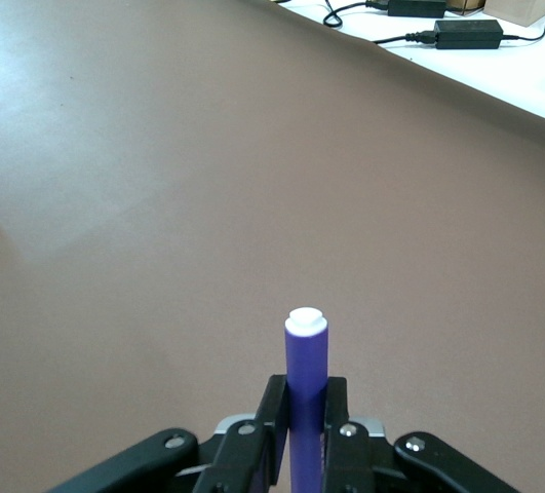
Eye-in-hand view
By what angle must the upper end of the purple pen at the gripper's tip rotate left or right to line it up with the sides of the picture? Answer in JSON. {"turn": "none", "degrees": 0}
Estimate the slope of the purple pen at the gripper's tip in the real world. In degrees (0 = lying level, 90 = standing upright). 56 degrees
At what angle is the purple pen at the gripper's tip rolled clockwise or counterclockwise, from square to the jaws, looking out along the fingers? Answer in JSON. {"direction": "clockwise", "degrees": 2}
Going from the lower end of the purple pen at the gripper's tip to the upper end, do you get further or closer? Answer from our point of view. closer
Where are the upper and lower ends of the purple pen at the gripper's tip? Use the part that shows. <306, 307> and <307, 492>
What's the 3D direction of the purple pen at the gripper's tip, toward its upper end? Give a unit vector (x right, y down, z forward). x=-0.03, y=-0.95, z=-0.30
